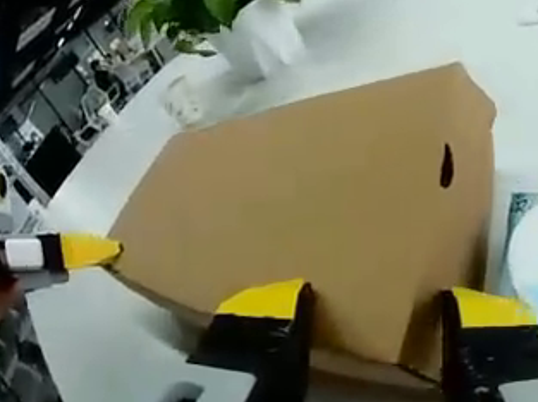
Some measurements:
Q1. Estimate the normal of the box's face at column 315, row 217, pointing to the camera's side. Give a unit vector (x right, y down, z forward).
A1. [-0.61, -0.55, -0.57]

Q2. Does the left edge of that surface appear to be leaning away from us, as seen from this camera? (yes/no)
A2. yes

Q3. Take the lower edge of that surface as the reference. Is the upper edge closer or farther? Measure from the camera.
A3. farther

